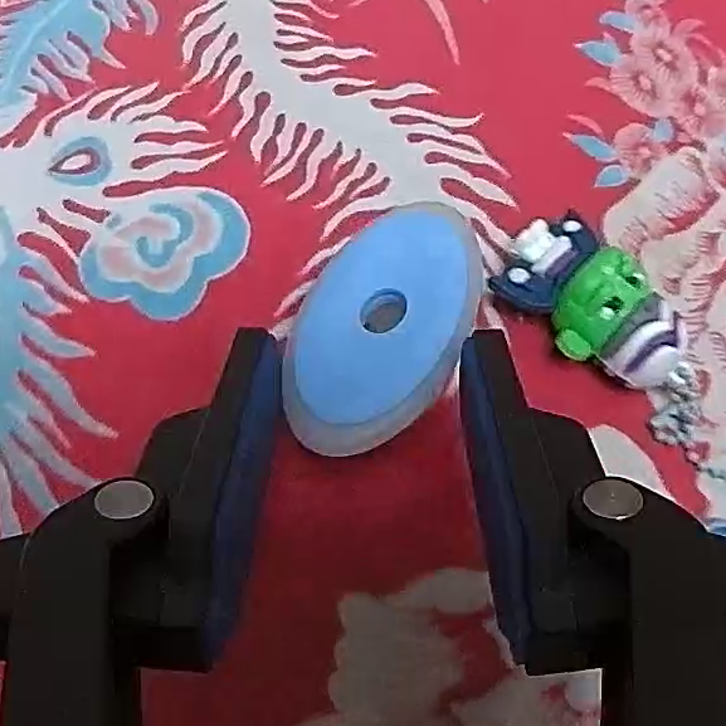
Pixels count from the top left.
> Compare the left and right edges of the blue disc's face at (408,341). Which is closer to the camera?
The right edge.
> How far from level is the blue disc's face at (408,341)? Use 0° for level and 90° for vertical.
32°.
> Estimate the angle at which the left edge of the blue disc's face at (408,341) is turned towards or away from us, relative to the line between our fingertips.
Away from us by 24°.
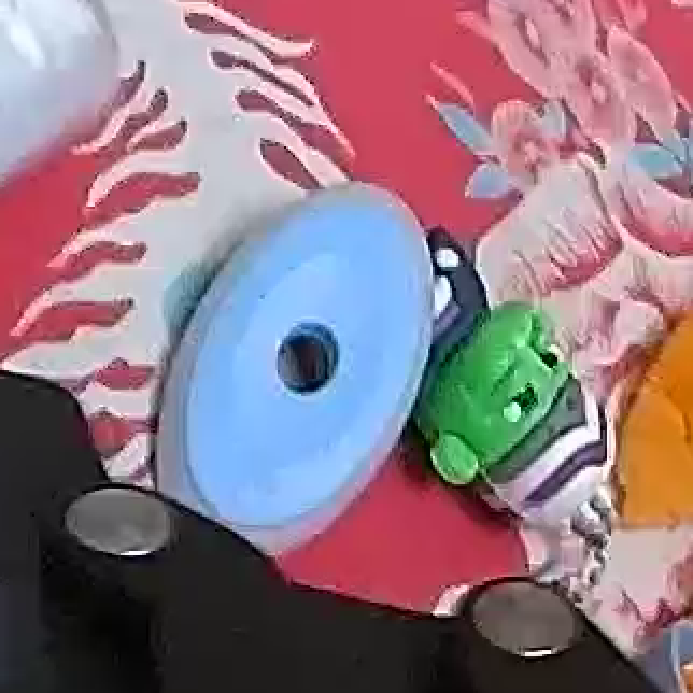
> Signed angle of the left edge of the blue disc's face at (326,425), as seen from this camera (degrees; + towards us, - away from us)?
23
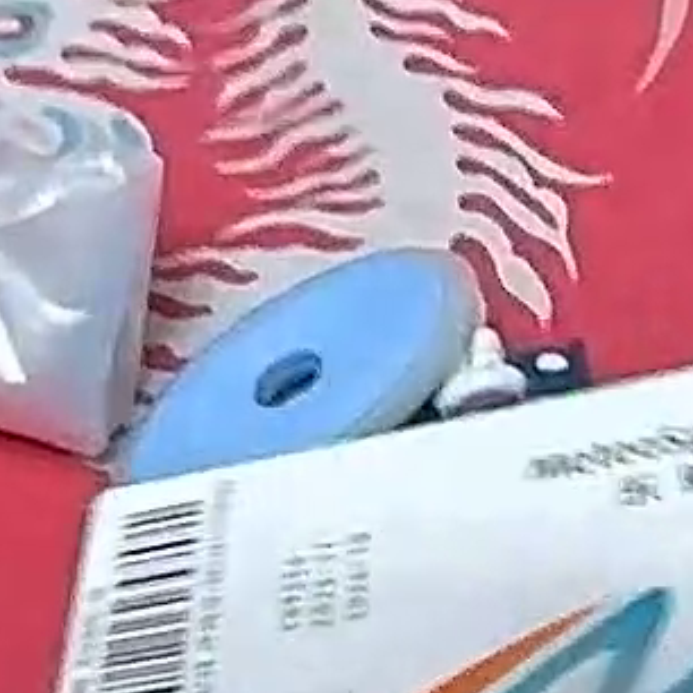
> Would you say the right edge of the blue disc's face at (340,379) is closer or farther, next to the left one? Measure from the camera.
Closer.
